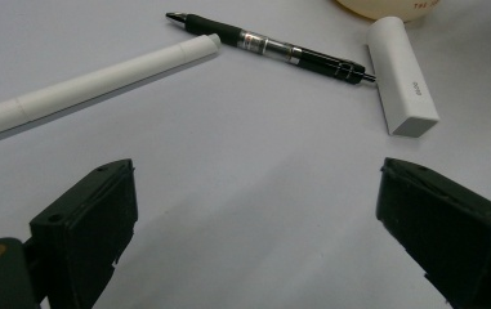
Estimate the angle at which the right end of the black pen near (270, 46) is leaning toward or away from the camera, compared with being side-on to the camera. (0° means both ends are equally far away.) toward by 3 deg
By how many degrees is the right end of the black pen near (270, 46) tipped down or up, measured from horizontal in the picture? down by 17 deg
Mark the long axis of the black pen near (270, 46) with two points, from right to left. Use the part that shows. (375, 80) and (166, 14)
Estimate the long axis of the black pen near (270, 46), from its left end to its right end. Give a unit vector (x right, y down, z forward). (0.95, 0.33, -0.01)
